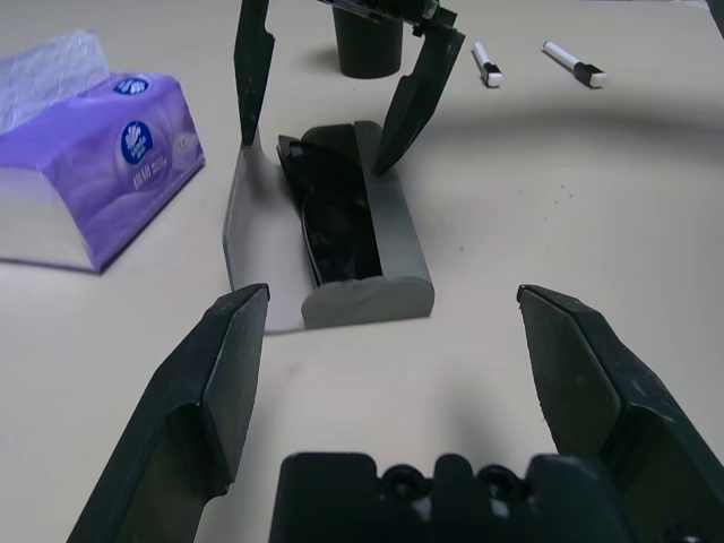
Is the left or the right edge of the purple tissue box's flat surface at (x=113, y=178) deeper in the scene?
right
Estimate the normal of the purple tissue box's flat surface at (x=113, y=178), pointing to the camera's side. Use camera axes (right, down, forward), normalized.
[0.97, 0.08, -0.24]
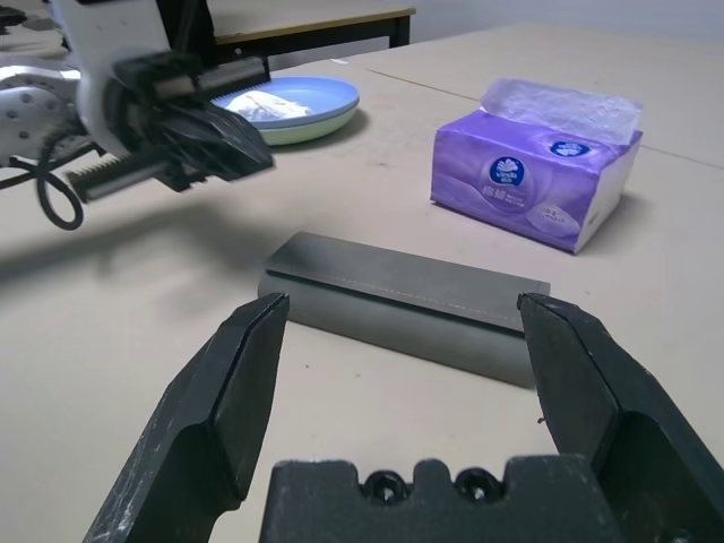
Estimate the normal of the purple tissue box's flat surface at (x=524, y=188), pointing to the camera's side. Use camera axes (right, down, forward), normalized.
[-0.67, 0.40, -0.62]
